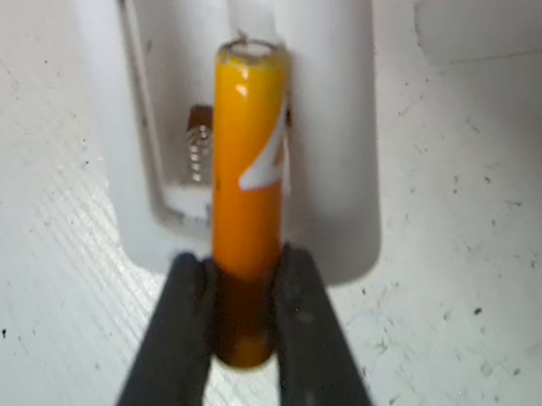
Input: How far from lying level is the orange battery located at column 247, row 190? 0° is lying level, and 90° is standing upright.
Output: 26°
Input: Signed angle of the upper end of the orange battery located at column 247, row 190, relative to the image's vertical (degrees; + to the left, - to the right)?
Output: -2
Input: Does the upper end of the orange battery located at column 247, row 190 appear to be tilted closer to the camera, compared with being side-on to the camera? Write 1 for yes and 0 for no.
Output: 1
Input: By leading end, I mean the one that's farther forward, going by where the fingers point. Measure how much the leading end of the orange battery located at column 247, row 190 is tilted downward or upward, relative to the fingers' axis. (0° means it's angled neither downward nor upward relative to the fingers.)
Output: up by 70°
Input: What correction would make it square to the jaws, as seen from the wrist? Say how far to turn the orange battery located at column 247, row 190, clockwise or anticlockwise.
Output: turn it anticlockwise by 3°
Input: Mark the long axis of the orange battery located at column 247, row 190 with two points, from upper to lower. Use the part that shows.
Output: column 253, row 39 and column 240, row 368
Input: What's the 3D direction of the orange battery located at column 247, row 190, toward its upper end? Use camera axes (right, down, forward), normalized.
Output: x=0.05, y=-0.87, z=-0.49
